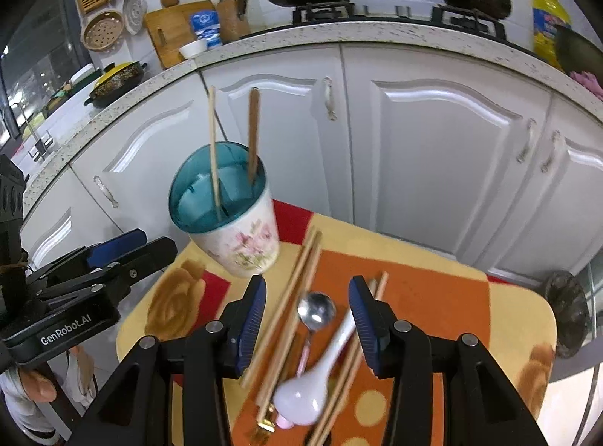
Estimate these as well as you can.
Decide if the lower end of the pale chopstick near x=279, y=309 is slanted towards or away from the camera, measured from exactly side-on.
towards
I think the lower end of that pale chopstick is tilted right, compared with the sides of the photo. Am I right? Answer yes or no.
no
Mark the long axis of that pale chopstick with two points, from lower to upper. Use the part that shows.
x=243, y=388 and x=315, y=229
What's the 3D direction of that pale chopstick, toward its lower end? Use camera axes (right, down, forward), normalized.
x=-0.37, y=0.76, z=-0.54
